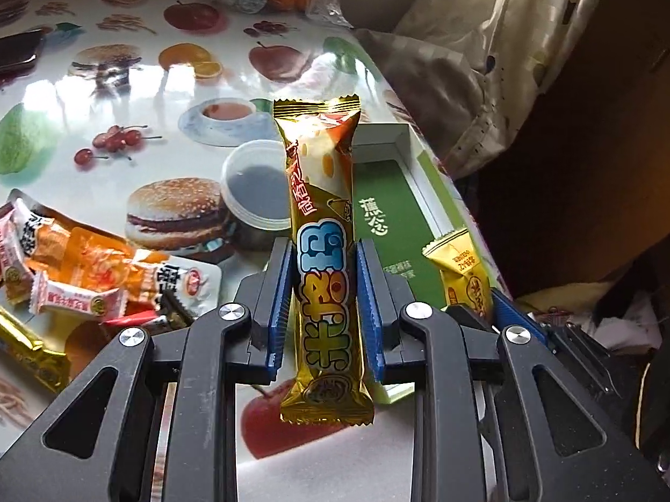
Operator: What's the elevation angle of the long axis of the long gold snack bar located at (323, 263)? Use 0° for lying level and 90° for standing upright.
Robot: 18 deg
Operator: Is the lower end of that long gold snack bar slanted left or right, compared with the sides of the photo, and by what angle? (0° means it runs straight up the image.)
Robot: right by 2 deg
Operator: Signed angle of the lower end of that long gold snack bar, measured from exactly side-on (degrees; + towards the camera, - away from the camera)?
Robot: 0
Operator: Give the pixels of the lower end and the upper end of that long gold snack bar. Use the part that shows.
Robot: (329, 427) and (317, 96)
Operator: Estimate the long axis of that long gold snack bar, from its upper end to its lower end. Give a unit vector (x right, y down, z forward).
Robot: (0.04, 1.00, -0.04)
